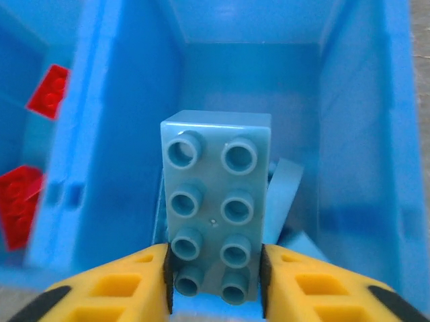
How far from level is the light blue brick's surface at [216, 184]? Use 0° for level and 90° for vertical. 31°
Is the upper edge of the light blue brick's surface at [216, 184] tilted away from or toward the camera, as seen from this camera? toward the camera
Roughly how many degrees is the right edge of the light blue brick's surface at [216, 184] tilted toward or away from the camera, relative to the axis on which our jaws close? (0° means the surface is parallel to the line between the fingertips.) toward the camera by 8°
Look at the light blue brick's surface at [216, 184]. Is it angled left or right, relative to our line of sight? left
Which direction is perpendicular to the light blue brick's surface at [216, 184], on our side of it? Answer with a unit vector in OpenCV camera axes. (-0.15, 0.33, -0.93)
